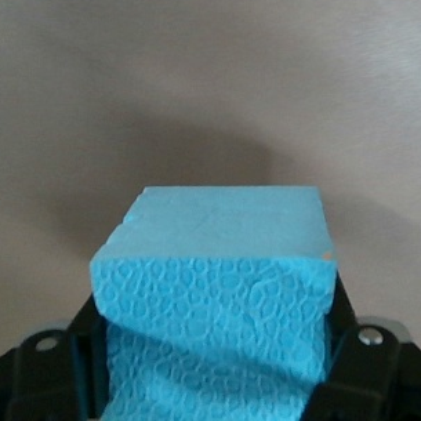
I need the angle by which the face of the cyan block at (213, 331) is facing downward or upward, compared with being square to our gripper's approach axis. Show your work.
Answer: Normal (right, down, forward): (-0.09, 0.37, -0.93)
Fingers: (0.08, -0.33, 0.94)
Result: down by 2°
